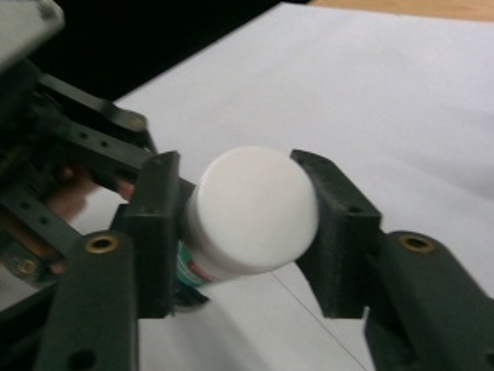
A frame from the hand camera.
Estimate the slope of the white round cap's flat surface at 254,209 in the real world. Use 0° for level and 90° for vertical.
40°
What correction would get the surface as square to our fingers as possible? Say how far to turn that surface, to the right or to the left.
turn it 5° to the left
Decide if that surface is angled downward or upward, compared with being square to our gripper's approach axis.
upward
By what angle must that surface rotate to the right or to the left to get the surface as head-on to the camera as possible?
turn it 13° to the left
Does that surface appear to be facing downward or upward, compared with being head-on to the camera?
upward
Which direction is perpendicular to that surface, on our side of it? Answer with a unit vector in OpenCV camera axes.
[0.19, -0.32, -0.93]
